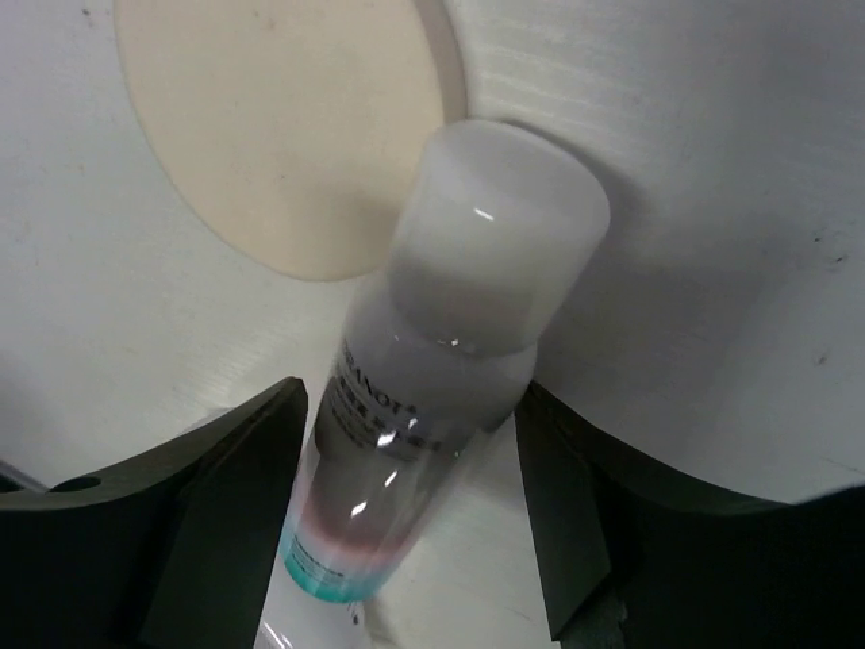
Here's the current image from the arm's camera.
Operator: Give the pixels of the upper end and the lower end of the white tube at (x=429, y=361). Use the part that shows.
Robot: (x=537, y=135) and (x=316, y=598)
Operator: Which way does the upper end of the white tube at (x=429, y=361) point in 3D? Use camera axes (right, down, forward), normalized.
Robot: [0.36, -0.78, -0.51]
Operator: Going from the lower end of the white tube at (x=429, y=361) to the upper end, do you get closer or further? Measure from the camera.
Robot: Closer
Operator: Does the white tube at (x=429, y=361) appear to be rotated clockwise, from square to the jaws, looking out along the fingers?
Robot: Yes
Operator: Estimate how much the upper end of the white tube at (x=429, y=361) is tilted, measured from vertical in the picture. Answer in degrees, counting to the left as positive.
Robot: -26
